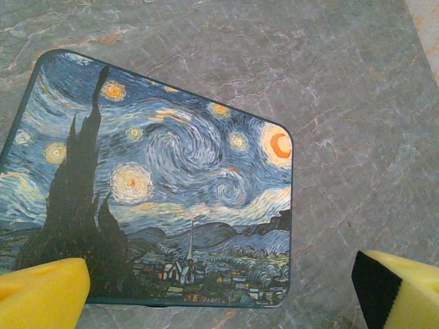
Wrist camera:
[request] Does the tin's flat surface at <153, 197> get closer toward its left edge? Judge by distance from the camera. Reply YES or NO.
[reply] YES
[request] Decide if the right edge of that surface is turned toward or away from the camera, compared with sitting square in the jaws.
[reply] away
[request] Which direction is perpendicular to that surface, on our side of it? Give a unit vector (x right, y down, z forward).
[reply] [0.45, -0.23, -0.86]
